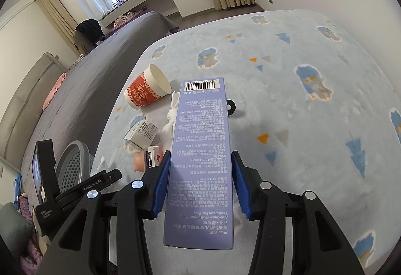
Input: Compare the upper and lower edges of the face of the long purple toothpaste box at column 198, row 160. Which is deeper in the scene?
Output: the upper edge
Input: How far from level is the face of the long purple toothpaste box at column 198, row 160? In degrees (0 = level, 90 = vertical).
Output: 12°
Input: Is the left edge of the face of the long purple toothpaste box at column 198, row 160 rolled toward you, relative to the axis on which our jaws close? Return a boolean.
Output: false
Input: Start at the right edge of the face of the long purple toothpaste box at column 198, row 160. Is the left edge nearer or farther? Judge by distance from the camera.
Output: farther
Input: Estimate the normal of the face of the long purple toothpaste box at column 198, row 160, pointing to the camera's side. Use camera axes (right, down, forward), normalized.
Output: [-0.14, -0.48, -0.86]
